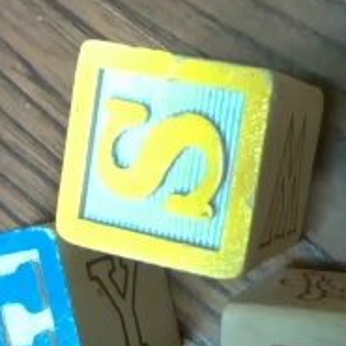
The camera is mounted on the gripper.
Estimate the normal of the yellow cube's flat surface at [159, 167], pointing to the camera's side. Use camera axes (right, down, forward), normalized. [-0.44, 0.03, -0.89]
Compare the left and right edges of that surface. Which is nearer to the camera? the right edge
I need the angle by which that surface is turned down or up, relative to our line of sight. 2 degrees down
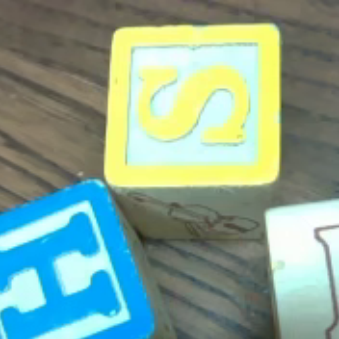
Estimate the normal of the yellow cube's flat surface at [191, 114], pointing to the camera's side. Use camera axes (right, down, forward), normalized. [-0.14, -0.40, -0.91]
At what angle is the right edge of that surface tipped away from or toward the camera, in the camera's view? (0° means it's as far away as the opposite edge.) 7 degrees toward the camera
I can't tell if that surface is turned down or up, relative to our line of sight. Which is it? up
